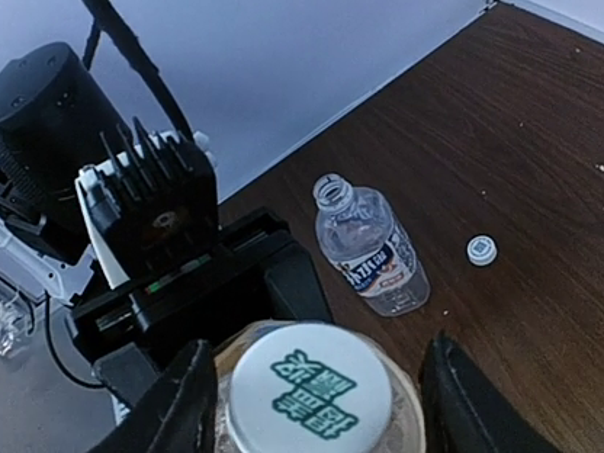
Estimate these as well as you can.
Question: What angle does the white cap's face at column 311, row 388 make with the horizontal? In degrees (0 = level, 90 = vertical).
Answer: 26 deg.

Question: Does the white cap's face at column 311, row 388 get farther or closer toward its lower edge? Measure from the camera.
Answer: Closer.

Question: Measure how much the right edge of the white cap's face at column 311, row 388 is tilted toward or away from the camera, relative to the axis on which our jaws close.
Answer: Away by 2 deg.

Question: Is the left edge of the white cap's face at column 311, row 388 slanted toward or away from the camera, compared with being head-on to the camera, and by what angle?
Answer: 0 deg.

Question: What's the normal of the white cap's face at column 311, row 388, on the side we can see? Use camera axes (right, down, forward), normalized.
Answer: [-0.01, -0.56, -0.83]

